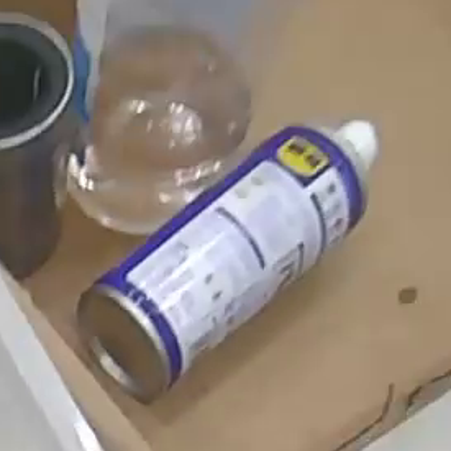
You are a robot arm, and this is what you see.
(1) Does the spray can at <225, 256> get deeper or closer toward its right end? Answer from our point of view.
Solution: Deeper.
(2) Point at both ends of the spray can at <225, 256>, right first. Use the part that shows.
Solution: <370, 122> and <103, 370>
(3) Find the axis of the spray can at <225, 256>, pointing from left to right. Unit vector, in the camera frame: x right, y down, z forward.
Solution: x=0.65, y=-0.57, z=0.51
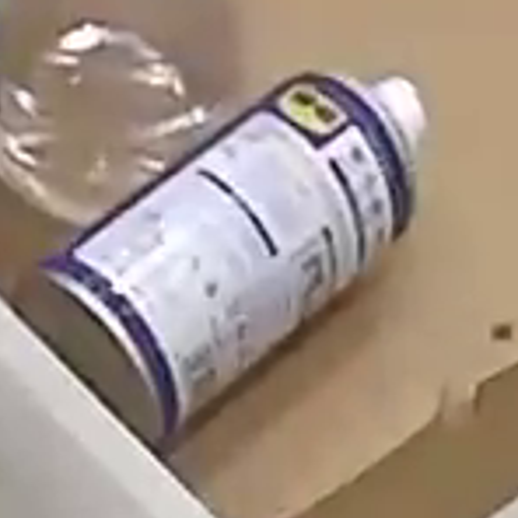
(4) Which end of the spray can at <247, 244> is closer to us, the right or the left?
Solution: The left end.
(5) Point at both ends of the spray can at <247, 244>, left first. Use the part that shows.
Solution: <83, 387> and <421, 95>
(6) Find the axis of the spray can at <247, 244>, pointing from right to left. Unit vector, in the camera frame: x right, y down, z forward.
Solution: x=-0.66, y=0.53, z=-0.53
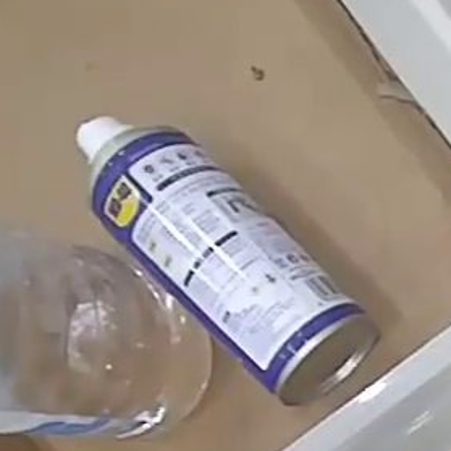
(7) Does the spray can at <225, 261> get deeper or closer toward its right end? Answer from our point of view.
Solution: Closer.
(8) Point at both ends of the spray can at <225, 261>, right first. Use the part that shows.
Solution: <344, 379> and <86, 121>
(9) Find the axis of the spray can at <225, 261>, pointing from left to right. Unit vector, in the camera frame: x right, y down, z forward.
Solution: x=0.60, y=0.63, z=-0.49
